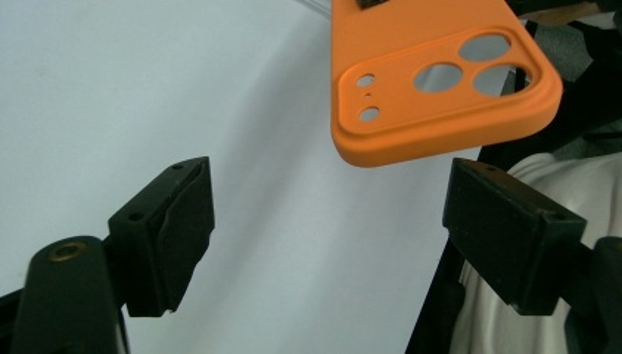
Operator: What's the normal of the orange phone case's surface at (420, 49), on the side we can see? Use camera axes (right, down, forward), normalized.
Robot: x=-0.35, y=-0.57, z=-0.74
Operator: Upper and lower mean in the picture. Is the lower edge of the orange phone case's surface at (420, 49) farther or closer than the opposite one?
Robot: Closer.
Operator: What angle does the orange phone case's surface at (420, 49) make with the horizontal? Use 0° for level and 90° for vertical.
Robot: 38°.
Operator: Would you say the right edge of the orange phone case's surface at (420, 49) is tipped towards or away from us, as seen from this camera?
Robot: Towards us.
